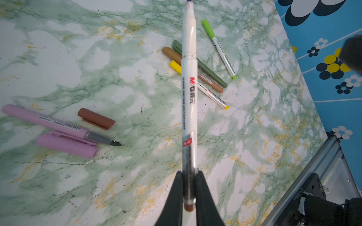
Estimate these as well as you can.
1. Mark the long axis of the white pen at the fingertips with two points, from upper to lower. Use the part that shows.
(189,0) and (189,211)
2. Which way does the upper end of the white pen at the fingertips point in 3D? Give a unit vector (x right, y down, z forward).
x=-0.01, y=-0.98, z=-0.18
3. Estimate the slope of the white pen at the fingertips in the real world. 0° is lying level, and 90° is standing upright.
18°
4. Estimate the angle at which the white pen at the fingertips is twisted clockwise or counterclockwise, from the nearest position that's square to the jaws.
0°
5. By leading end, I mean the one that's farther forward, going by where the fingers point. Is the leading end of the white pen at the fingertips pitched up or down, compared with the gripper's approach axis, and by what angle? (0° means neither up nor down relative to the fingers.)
up by 70°
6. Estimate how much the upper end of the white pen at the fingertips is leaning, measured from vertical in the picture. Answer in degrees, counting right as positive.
0
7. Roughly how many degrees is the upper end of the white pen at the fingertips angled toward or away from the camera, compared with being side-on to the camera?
toward by 11°
